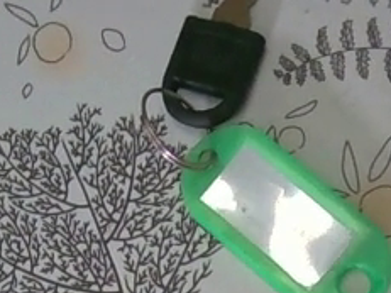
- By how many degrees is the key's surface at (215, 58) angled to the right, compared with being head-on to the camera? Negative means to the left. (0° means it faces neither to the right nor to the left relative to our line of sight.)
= -12
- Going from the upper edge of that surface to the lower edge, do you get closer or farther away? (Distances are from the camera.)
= Closer.
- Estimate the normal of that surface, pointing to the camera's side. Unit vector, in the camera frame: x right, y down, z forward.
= [-0.22, -0.39, -0.89]
